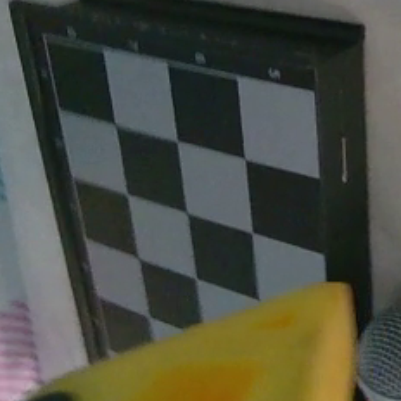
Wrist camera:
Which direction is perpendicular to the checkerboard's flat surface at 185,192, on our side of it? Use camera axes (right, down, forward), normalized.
x=-0.65, y=0.46, z=-0.61
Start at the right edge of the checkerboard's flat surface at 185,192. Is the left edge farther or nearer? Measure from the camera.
farther
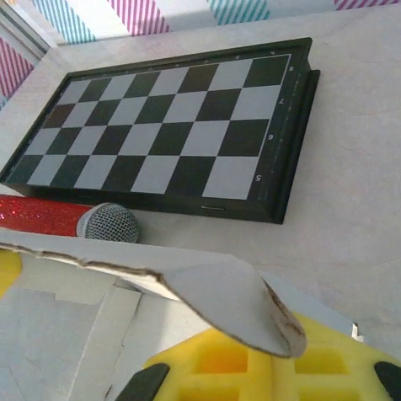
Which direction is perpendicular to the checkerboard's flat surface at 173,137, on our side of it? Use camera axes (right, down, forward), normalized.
x=-0.49, y=-0.47, z=-0.74
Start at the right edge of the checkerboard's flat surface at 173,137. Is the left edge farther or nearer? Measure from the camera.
farther
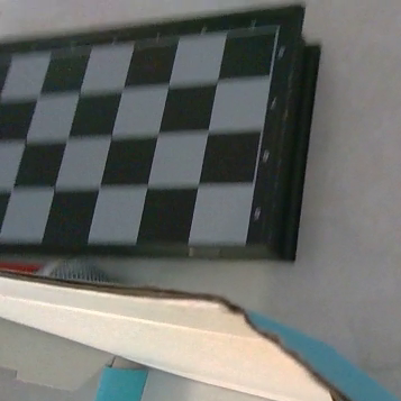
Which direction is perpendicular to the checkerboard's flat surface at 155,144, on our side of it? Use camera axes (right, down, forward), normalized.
x=-0.51, y=-0.37, z=-0.78
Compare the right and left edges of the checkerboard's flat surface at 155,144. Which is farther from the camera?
left
